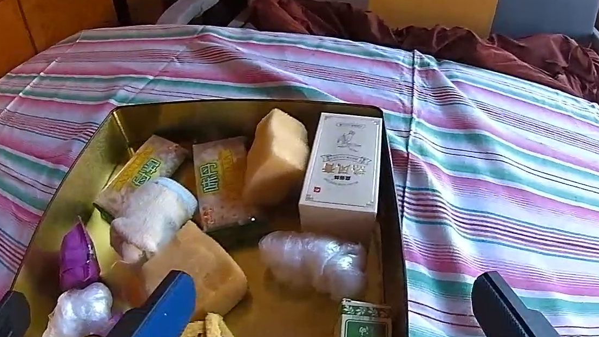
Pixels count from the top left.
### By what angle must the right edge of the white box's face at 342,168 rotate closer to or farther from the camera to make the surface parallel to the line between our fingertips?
Turn it closer to the camera by 1°

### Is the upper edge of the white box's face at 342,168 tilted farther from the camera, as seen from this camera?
Yes

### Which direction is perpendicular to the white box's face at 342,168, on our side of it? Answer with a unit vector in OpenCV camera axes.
(-0.06, -0.66, -0.75)

